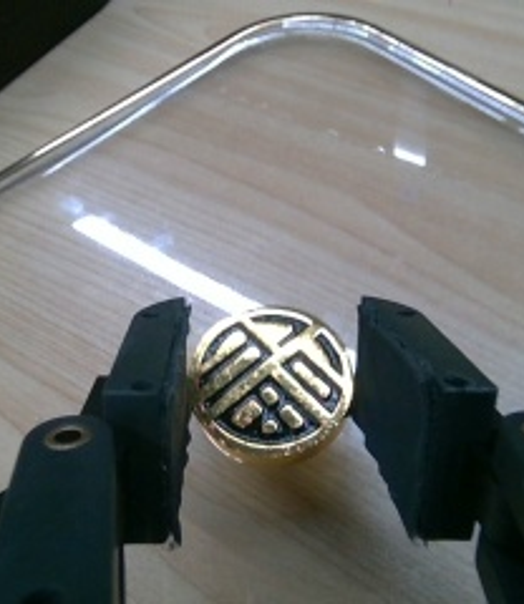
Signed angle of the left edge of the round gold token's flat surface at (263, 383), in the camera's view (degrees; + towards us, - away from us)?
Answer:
-6
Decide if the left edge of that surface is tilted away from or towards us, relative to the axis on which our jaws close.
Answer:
away
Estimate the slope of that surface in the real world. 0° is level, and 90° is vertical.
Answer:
15 degrees
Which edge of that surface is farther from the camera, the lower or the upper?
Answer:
upper
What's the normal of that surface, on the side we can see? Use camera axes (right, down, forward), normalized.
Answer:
x=-0.10, y=-0.29, z=-0.95
